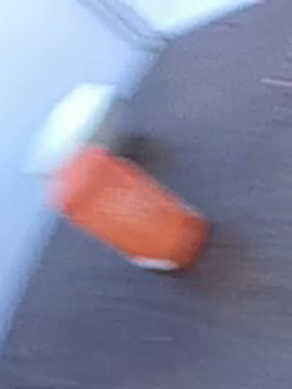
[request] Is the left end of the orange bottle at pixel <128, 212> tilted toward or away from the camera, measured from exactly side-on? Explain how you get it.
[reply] Ends: left <59, 170>; right <197, 254>
Axis, right to left (right, down, forward): x=-0.79, y=-0.51, z=-0.34
Result: toward
